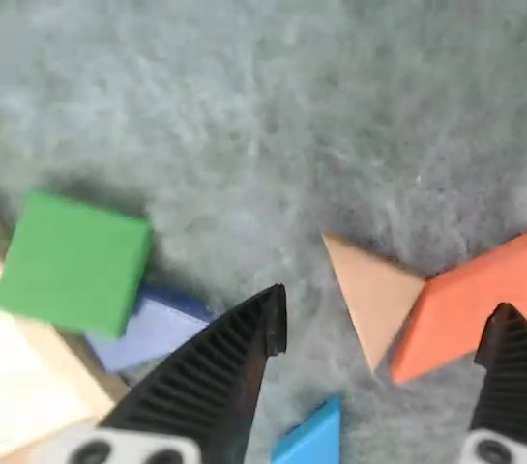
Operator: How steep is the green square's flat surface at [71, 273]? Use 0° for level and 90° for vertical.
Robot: 19 degrees
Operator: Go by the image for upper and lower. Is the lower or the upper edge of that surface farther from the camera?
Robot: lower
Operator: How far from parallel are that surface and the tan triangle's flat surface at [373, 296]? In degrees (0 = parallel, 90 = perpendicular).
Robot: 22 degrees
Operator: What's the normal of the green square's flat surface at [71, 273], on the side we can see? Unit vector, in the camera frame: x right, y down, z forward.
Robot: [0.04, 0.09, -1.00]
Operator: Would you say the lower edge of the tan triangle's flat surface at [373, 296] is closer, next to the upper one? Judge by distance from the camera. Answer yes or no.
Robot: no
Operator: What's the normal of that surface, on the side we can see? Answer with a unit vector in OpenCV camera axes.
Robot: [-0.22, 0.36, -0.91]
